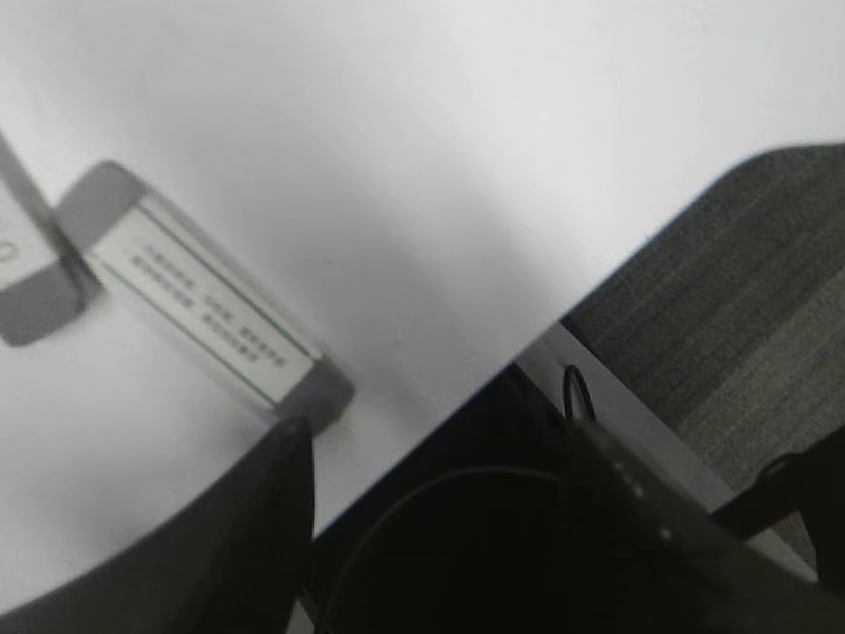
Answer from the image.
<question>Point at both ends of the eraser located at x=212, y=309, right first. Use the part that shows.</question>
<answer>x=335, y=419 and x=74, y=185</answer>
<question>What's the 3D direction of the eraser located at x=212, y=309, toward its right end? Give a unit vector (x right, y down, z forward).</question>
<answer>[0.67, 0.68, 0.29]</answer>
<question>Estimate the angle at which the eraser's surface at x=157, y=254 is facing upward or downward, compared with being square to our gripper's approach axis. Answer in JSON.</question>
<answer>{"direction": "up", "degrees": 14}</answer>
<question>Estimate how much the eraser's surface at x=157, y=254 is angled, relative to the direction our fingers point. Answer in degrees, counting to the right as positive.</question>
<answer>19</answer>
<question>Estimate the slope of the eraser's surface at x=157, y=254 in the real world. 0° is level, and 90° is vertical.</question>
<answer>3 deg</answer>
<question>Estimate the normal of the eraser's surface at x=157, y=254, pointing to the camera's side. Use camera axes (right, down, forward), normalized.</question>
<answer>[0.30, 0.16, -0.94]</answer>
